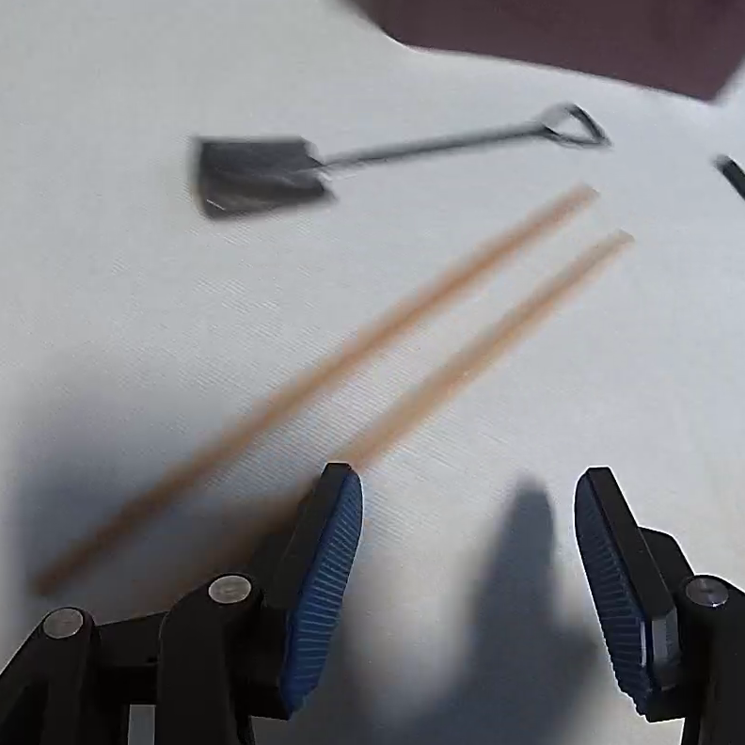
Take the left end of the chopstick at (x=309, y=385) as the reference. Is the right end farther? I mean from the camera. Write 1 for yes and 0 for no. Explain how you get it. Ends: right (x=592, y=187); left (x=37, y=589)
Axis, left to right (right, down, forward): [0.75, -0.56, 0.34]
Result: 1
